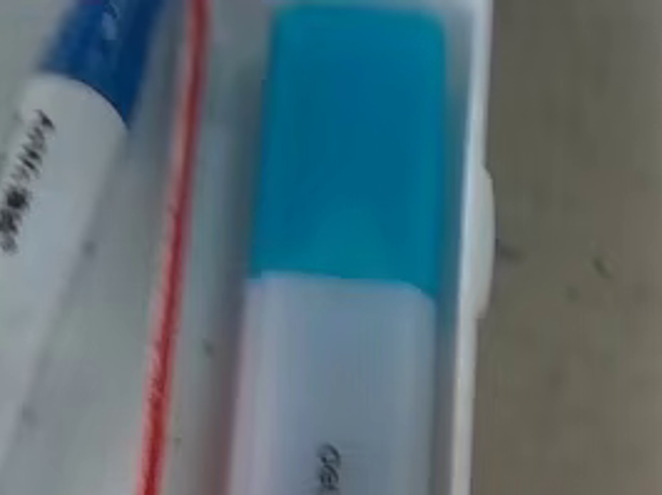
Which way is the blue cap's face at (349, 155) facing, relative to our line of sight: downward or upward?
up
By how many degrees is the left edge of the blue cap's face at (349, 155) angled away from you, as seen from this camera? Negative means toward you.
0
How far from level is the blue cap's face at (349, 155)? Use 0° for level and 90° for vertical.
6 degrees
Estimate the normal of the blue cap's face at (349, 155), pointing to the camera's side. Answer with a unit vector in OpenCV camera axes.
x=-0.02, y=-0.49, z=-0.87
